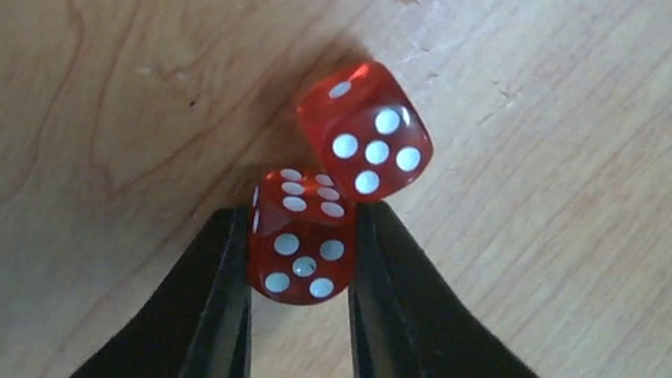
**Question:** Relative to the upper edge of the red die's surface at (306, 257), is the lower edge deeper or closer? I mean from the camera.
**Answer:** deeper

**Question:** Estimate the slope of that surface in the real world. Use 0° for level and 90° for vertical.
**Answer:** 3 deg

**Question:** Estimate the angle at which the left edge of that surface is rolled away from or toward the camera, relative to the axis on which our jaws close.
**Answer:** 8 deg toward the camera

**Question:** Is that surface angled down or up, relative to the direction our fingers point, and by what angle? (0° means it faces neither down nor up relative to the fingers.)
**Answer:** 13 deg up

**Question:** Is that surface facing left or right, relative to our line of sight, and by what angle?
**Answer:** 10 deg right

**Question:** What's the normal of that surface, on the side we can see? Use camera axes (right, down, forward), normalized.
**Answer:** [0.19, 0.45, -0.87]

